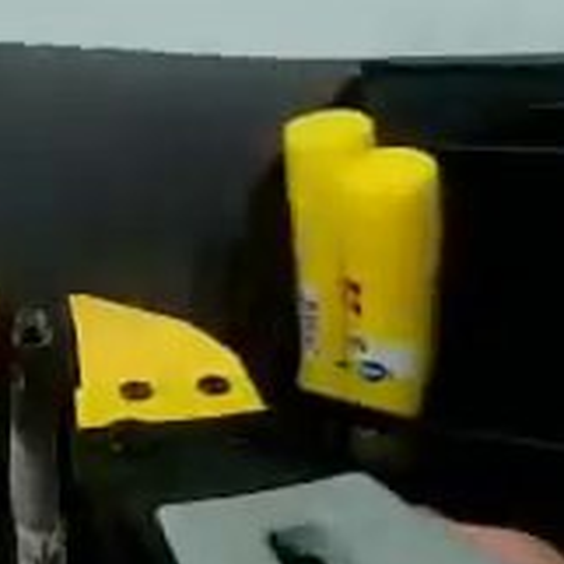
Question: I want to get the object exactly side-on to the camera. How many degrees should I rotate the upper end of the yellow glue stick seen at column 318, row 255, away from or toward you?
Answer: Turn it away from me by 19 degrees.

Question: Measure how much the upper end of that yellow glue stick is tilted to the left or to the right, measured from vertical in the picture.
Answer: To the left by 2 degrees.

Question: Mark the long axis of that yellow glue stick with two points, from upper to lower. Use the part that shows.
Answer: column 309, row 111 and column 321, row 398

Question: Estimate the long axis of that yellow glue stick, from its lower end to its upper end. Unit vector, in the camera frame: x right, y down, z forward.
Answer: (-0.07, -0.94, -0.34)

